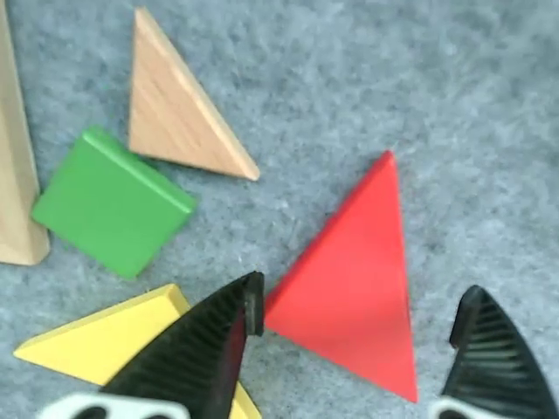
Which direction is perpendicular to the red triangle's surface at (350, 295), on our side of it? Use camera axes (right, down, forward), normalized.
(-0.05, 0.44, -0.89)
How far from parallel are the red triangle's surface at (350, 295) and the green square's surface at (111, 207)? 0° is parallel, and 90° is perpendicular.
2 degrees
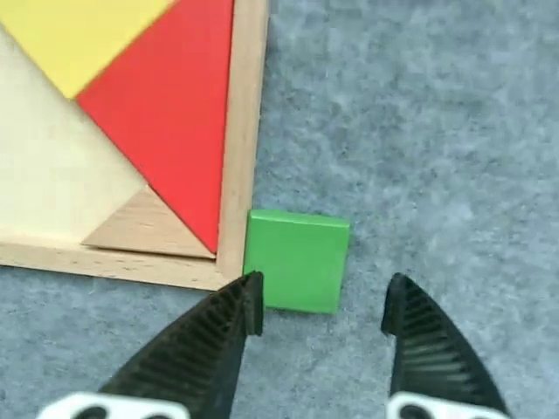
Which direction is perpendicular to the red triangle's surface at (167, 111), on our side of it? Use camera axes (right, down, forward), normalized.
(-0.06, 0.23, -0.97)
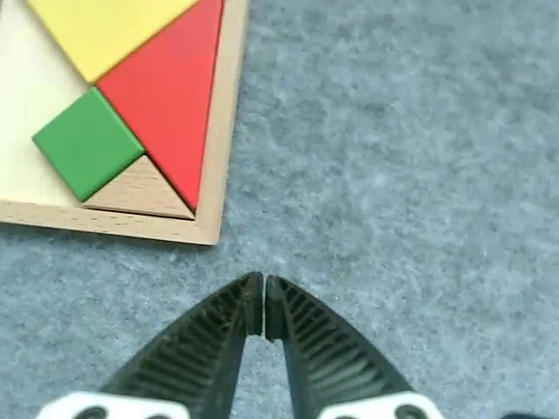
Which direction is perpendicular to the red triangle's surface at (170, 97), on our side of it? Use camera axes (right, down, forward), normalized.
(-0.01, -0.02, -1.00)
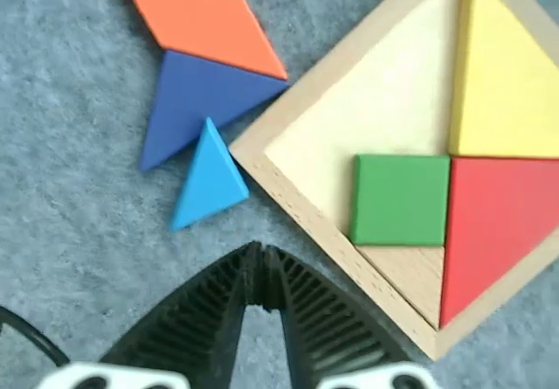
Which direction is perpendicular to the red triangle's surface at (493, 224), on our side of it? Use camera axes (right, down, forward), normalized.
(0.02, 0.15, -0.99)
